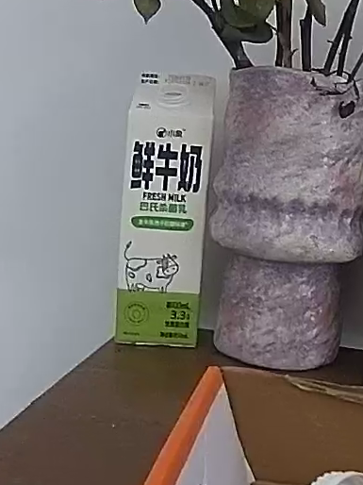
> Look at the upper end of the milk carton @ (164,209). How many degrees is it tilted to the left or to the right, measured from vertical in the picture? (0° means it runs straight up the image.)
4° right.
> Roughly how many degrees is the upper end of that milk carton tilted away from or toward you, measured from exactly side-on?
6° toward.
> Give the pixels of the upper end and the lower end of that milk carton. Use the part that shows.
(176,74) and (156,344)
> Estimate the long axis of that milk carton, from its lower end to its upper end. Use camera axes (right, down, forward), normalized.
x=0.07, y=-0.99, z=-0.15
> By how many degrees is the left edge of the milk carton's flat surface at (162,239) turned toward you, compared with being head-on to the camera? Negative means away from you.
-4
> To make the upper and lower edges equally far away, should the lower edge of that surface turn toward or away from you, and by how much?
Turn it 9° toward me.
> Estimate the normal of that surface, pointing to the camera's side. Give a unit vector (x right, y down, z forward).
x=-0.04, y=0.15, z=-0.99
